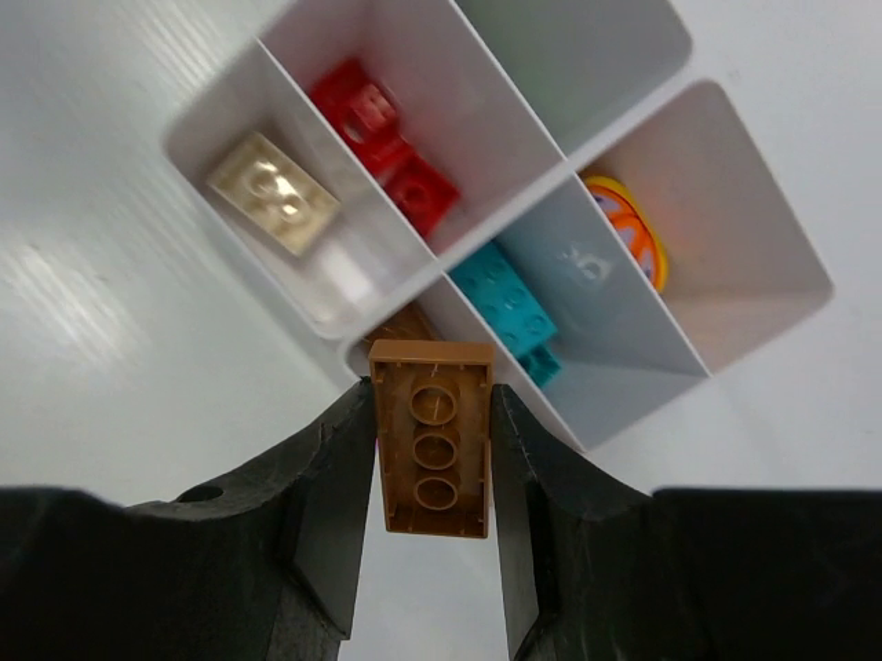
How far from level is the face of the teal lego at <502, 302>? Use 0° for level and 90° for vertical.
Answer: 17 degrees.
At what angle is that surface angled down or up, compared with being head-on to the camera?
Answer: 14 degrees up.
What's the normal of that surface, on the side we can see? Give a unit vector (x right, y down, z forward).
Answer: [0.04, -0.18, -0.98]
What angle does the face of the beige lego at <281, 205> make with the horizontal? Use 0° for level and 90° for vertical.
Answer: 11 degrees.
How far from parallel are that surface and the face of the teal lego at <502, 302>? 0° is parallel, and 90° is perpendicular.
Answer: 28 degrees.
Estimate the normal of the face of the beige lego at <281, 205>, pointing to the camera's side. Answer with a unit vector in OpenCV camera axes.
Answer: [0.31, 0.21, -0.93]
